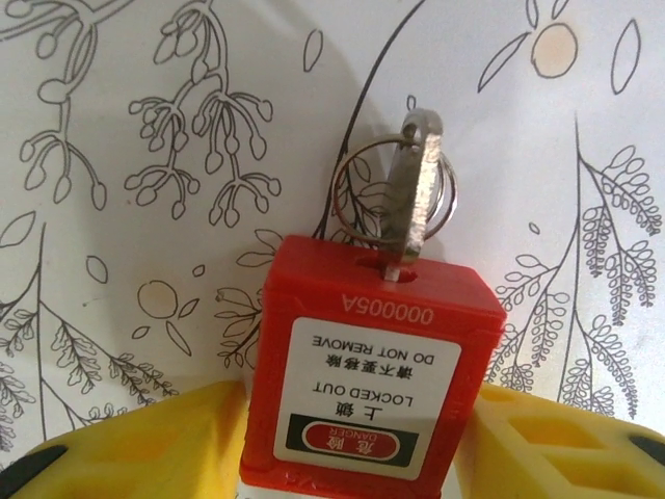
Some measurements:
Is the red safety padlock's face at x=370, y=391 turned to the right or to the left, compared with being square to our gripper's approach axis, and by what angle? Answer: left by 1°
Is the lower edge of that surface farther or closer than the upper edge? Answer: farther
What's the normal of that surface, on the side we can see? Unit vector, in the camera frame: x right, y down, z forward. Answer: x=-0.03, y=0.34, z=-0.94
